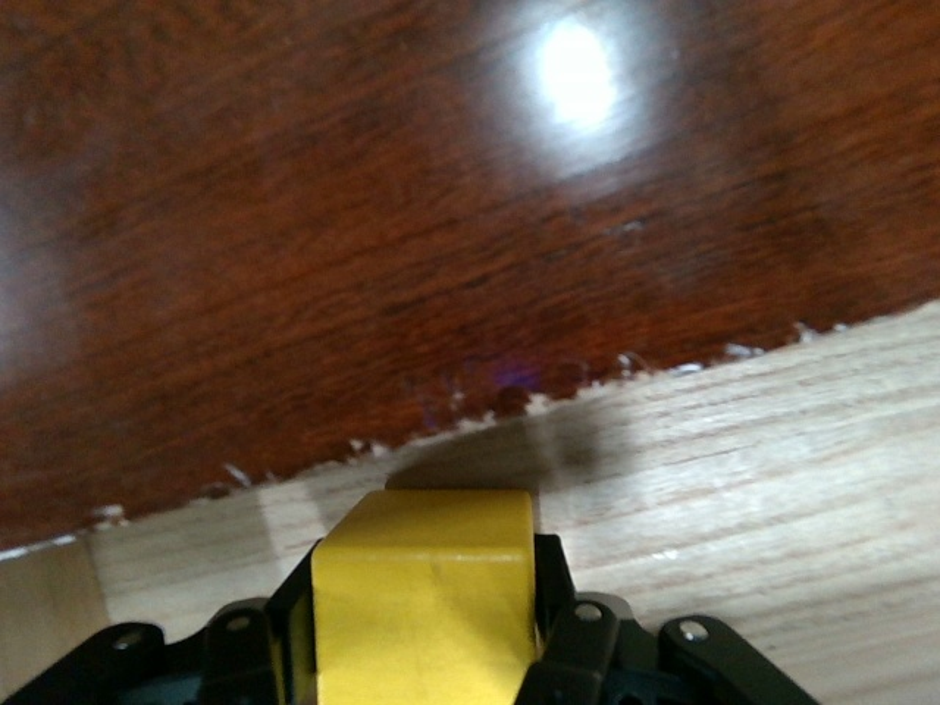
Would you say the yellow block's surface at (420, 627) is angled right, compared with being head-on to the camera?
No.
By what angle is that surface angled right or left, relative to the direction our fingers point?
5° left.
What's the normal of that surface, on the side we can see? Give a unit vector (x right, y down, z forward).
[-0.08, 0.04, -1.00]
